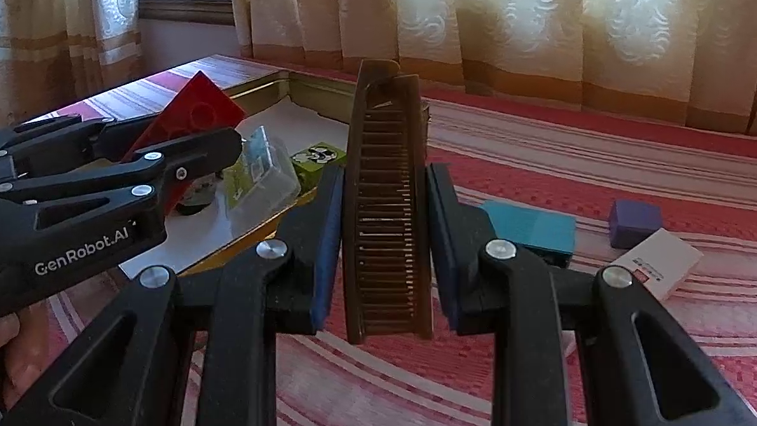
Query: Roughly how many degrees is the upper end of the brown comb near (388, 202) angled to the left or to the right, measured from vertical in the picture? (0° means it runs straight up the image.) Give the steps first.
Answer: Ends: upper (384, 59); lower (391, 344)
Result: 2° to the left
